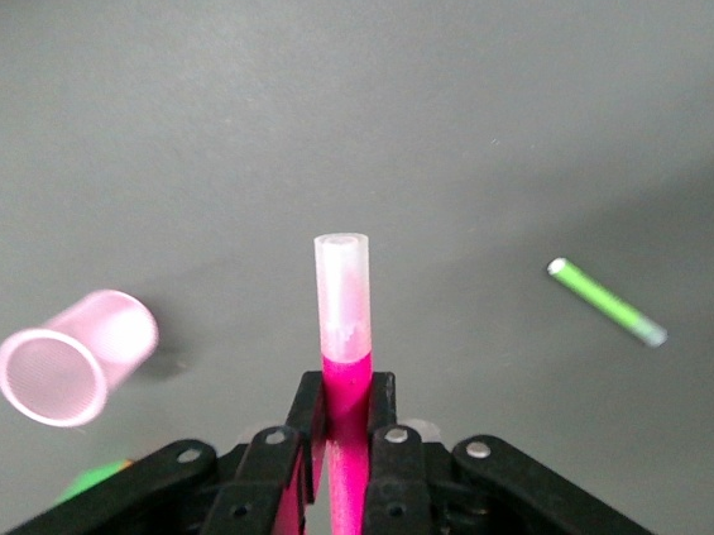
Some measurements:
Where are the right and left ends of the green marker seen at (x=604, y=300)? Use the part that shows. (x=664, y=342) and (x=550, y=262)
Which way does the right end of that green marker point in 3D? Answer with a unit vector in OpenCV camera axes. [0.83, 0.55, 0.11]
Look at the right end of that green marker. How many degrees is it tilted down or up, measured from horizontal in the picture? 35 deg down
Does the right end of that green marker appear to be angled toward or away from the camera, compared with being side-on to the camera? away
